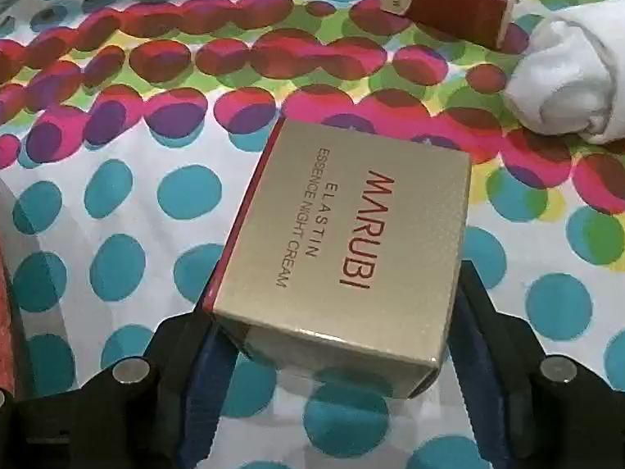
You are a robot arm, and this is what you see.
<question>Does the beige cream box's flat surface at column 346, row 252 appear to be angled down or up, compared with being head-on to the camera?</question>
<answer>up</answer>
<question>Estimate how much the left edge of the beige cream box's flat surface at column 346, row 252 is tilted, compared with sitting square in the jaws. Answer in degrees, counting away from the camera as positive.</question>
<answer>-2</answer>
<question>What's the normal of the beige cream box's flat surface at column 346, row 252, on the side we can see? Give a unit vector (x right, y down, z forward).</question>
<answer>x=-0.01, y=-0.42, z=-0.91</answer>
